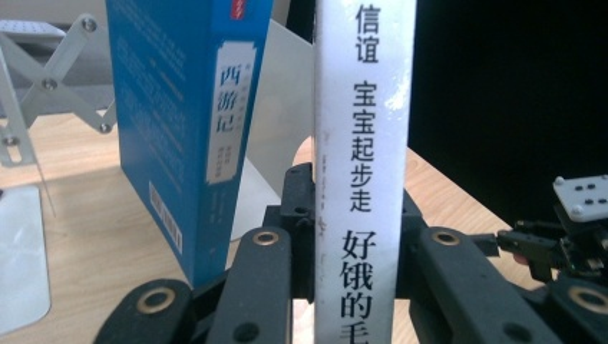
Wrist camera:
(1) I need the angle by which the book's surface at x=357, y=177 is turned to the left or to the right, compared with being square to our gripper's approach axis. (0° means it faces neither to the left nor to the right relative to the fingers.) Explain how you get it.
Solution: Normal (right, down, forward): x=0.00, y=0.20, z=-0.98
Fingers: x=0.00, y=-0.32, z=0.95
Result: 0 degrees.
